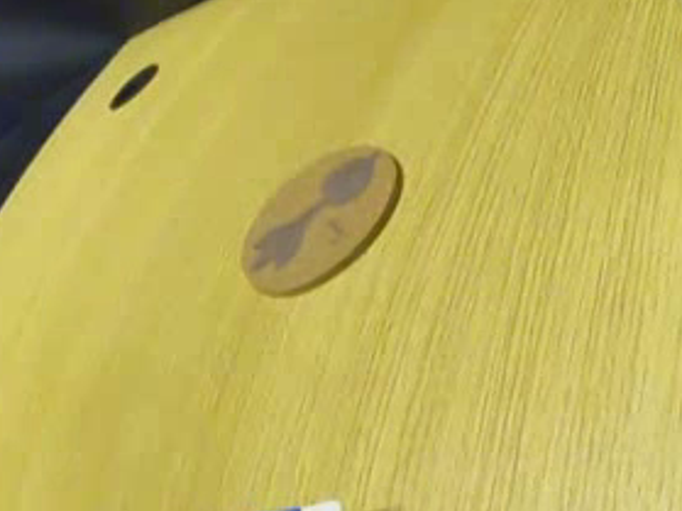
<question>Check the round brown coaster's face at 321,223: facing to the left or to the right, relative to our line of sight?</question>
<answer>left</answer>
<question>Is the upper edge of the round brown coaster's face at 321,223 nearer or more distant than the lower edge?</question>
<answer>more distant</answer>
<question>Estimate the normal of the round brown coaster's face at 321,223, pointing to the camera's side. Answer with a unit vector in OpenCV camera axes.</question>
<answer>x=-0.58, y=-0.57, z=-0.58</answer>
